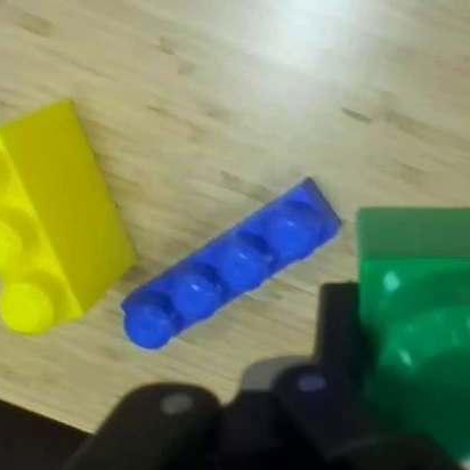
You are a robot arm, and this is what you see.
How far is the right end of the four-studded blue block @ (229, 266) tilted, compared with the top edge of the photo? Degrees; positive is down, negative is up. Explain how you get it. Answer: Ends: right (327, 201); left (127, 335)
Result: -34
